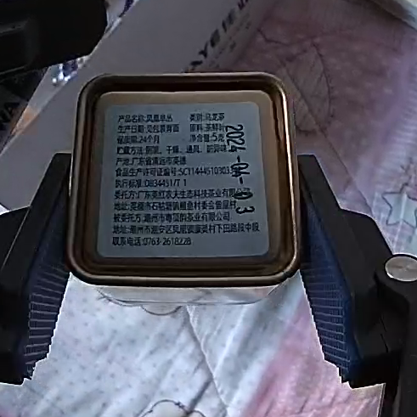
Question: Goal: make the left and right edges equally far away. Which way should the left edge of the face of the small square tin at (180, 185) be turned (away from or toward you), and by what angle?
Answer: Turn it 3 degrees toward me

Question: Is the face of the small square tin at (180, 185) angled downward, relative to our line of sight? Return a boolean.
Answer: False

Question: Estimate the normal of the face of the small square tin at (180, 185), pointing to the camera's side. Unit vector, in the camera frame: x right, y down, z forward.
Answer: (-0.01, -0.23, -0.97)

